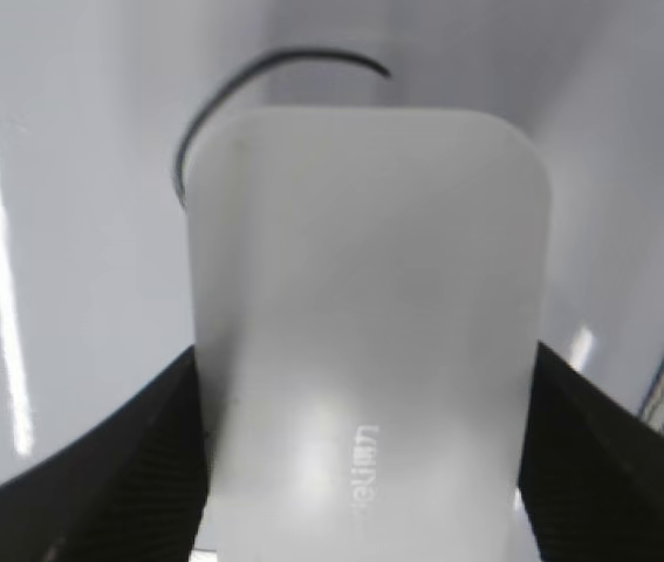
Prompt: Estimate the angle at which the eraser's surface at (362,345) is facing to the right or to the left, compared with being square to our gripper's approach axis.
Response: 1 degree to the left.

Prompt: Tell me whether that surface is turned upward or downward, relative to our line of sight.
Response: Downward.

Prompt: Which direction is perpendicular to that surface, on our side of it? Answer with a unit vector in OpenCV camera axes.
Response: (-0.05, 0.33, -0.94)

